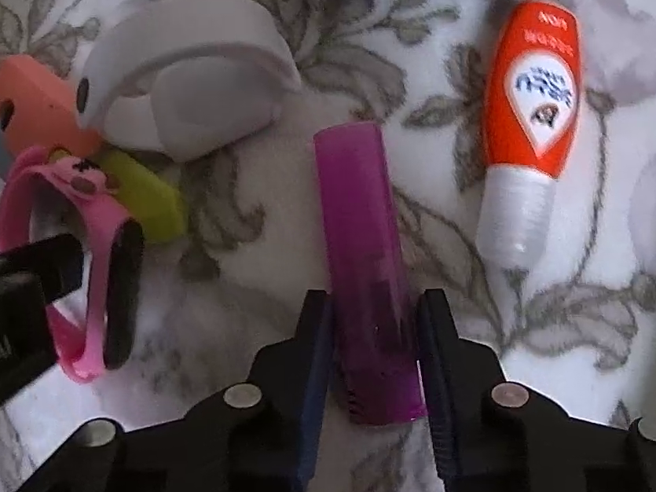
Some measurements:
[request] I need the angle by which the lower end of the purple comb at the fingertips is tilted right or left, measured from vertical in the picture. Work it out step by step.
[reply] Ends: lower 388,424; upper 347,124
Result: Right by 8°
